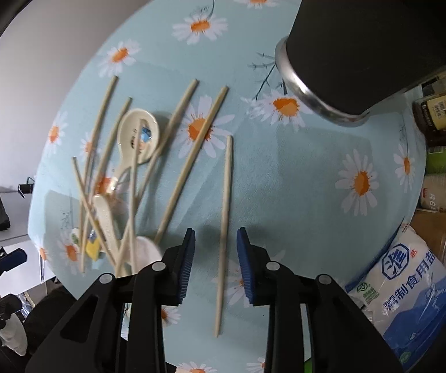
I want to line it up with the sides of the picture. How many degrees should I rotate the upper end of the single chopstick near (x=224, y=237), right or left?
Turn it left by 4°
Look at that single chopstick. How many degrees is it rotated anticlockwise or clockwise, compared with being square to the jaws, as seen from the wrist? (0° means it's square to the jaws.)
Clockwise by 3°
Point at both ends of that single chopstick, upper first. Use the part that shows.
(x=229, y=135) and (x=216, y=337)
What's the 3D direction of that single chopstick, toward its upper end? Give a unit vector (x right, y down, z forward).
x=0.05, y=-1.00, z=-0.02
